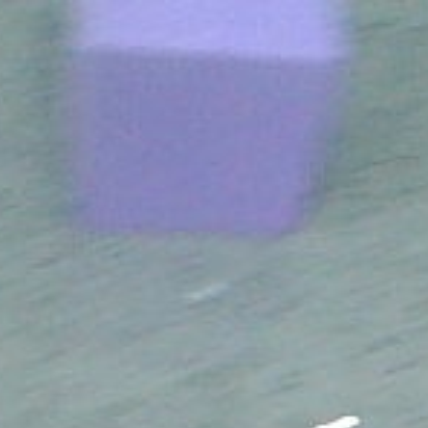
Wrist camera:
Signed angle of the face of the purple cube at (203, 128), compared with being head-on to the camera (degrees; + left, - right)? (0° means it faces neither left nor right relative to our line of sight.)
-8
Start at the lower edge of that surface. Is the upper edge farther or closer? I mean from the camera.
Closer
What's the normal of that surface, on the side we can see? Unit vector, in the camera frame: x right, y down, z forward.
[0.10, 0.74, -0.67]
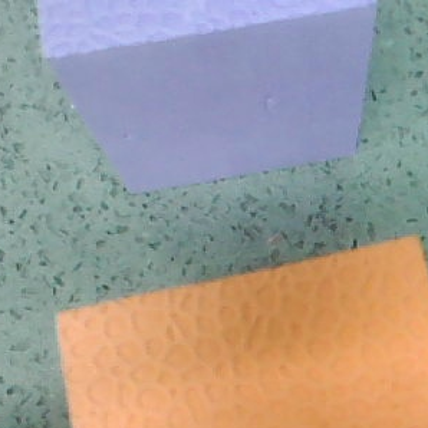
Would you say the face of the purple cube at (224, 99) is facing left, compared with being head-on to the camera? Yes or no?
No
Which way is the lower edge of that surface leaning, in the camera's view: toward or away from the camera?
Away
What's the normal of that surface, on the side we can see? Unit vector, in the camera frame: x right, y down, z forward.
[0.14, 0.91, -0.39]
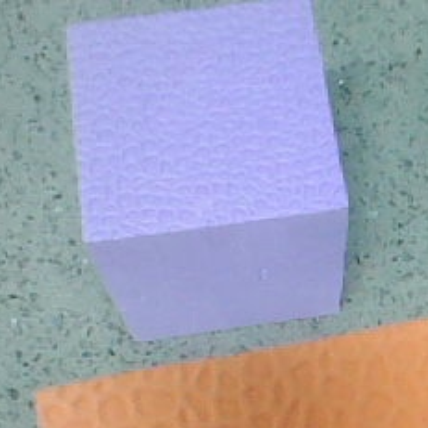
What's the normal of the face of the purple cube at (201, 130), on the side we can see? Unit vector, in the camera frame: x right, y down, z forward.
[-0.11, -0.51, -0.85]
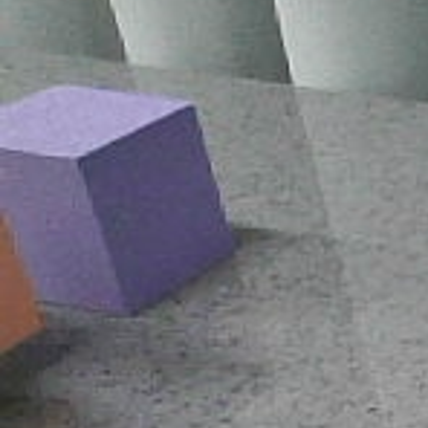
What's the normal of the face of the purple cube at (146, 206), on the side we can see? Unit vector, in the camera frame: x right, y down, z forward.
[0.77, 0.10, -0.64]
